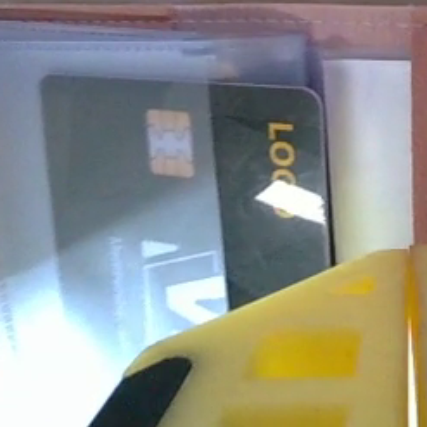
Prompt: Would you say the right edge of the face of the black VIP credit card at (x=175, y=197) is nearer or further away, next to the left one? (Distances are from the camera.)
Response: nearer

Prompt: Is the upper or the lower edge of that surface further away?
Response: the lower edge

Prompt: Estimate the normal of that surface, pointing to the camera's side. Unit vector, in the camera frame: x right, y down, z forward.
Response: x=-0.53, y=0.36, z=-0.76

